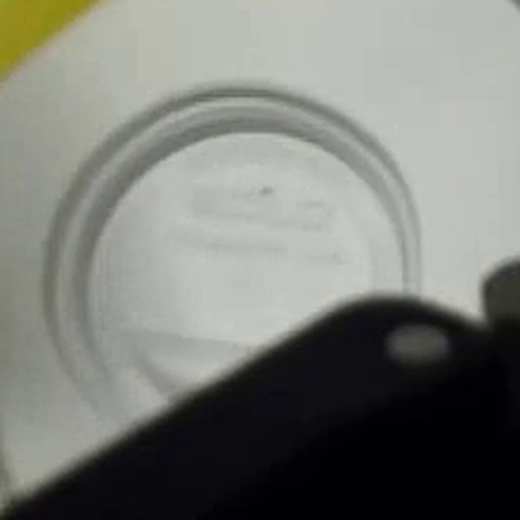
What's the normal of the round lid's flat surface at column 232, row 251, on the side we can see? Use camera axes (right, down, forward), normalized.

x=0.16, y=0.20, z=-0.97

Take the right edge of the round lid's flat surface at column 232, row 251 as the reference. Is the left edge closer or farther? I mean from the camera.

closer

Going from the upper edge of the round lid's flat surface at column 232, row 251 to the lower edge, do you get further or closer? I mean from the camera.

further

